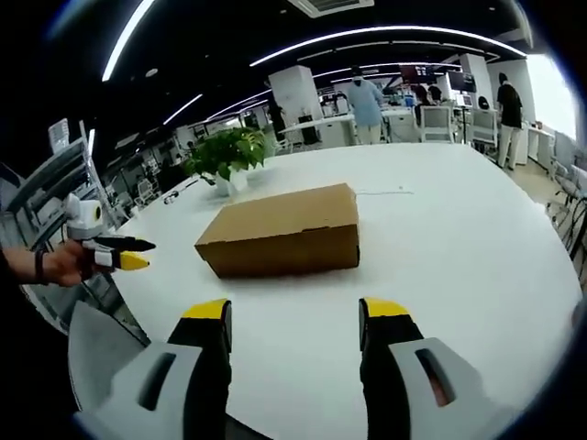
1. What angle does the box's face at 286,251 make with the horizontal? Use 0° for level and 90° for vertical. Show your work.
Normal (right, down, forward): x=-0.13, y=0.56, z=-0.82
Up: x=-0.26, y=-0.82, z=-0.50
Result: 89°.
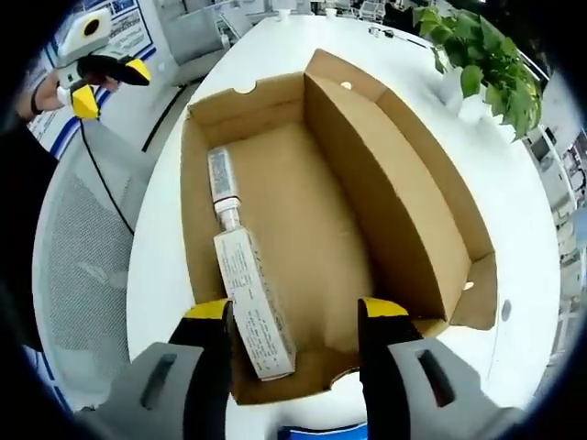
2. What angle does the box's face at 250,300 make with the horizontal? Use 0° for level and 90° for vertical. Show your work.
Normal (right, down, forward): x=0.00, y=-0.38, z=-0.93
Up: x=-0.07, y=-0.36, z=-0.93
Result: 4°.
